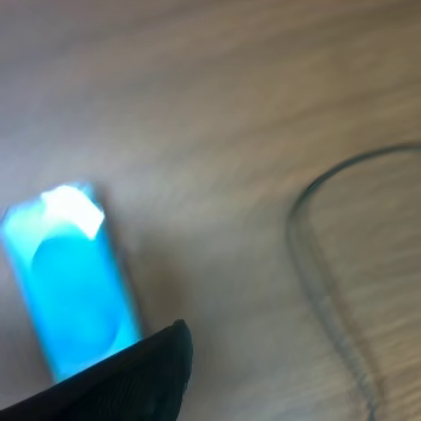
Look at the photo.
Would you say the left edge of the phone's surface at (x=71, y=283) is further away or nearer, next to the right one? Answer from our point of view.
further away

